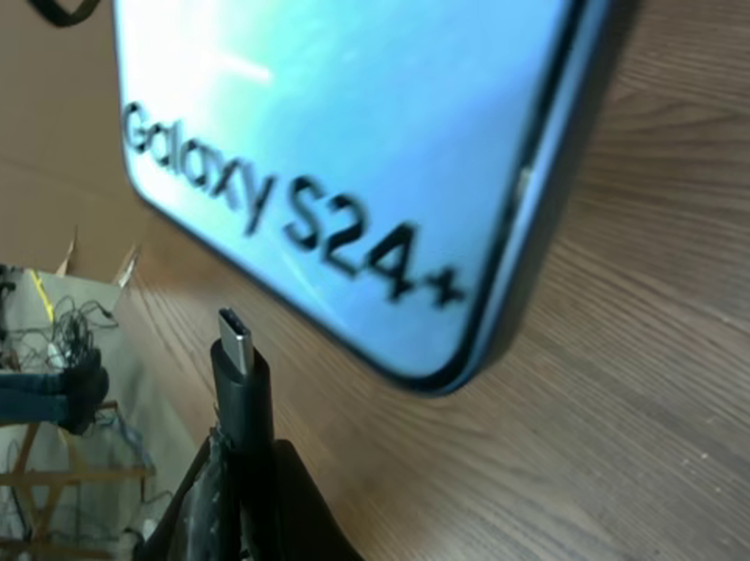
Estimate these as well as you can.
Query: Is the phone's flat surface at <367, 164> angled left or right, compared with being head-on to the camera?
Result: left
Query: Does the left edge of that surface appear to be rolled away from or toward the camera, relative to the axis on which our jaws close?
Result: away from the camera
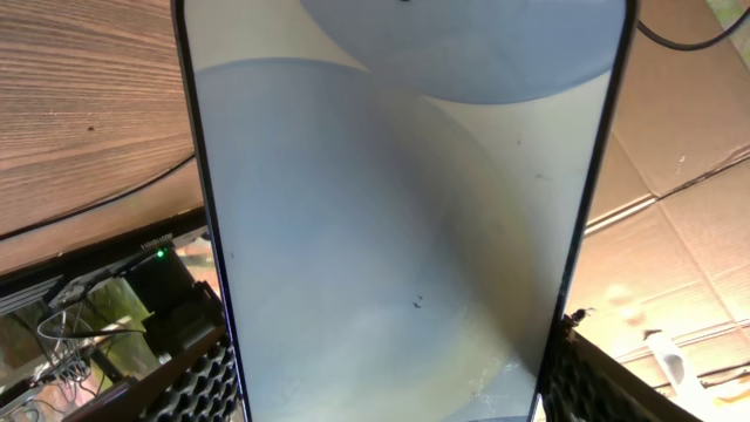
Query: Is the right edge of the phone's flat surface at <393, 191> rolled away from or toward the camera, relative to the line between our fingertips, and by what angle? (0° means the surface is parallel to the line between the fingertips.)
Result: 0°
